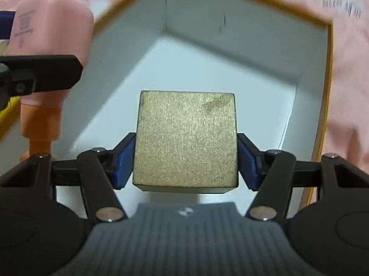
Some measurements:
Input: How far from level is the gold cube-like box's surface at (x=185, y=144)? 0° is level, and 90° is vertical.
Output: 3°
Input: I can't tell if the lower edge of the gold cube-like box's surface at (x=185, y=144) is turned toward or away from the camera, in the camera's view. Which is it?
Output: toward
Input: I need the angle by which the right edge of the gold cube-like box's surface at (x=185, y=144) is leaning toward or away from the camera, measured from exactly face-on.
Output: away by 3°
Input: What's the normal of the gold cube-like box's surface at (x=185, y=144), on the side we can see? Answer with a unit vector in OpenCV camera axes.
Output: [0.04, -0.32, -0.95]
